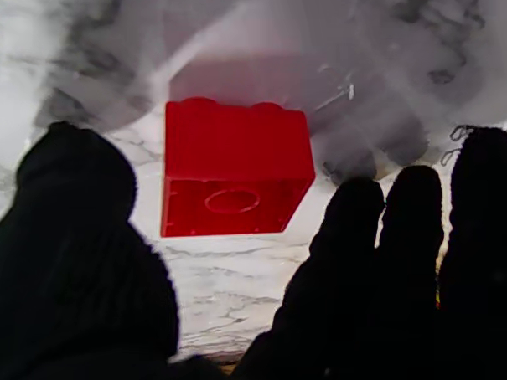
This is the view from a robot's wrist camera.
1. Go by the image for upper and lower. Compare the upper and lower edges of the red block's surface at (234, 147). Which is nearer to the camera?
lower
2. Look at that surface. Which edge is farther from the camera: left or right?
right
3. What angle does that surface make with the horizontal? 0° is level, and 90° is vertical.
87°
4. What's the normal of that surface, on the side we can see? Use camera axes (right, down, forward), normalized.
(0.17, -0.51, -0.85)
